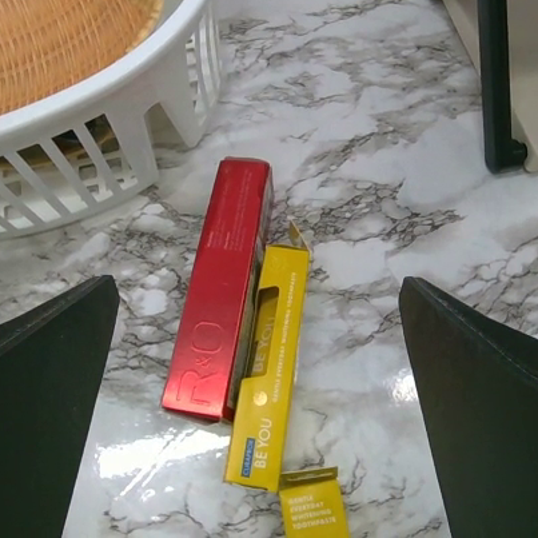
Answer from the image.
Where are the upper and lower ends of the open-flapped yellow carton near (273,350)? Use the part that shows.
(293,226) and (251,487)
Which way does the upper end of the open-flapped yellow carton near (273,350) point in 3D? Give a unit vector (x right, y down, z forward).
x=0.16, y=-0.93, z=0.34
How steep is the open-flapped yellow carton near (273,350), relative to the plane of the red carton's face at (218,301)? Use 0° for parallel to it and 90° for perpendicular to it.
1 degree
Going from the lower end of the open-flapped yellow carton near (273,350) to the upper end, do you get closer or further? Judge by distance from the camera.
Further
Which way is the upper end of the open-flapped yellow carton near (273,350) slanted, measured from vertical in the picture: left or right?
Right
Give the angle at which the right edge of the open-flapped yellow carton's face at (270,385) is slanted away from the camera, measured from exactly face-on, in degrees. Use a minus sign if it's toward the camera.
-2
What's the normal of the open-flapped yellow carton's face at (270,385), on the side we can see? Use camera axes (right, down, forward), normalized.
x=-0.05, y=-0.34, z=-0.94
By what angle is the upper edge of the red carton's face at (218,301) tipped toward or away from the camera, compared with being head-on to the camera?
Away from the camera by 17 degrees
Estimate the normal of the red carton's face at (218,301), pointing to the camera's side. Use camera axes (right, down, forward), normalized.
x=-0.05, y=-0.34, z=-0.94
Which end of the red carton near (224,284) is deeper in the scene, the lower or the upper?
The upper end
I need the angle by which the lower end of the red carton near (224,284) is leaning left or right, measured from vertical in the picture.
Left by 11 degrees
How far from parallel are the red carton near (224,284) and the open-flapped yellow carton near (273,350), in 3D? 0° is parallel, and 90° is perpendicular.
1 degree
